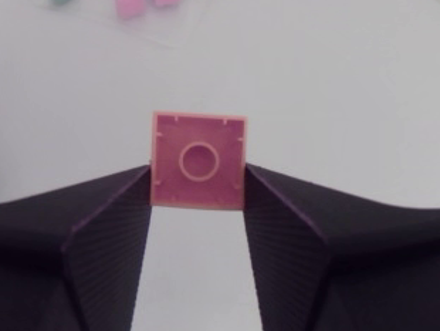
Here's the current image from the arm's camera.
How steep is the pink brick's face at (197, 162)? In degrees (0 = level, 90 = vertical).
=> 26 degrees
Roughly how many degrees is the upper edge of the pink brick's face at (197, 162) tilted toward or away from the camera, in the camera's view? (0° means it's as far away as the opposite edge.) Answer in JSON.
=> {"direction": "toward", "degrees": 4}
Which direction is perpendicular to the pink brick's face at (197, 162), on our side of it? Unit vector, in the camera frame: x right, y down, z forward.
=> [0.03, 0.08, -1.00]
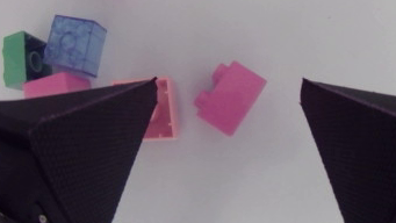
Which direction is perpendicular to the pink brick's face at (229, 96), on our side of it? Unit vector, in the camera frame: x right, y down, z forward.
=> [-0.07, 0.01, -1.00]
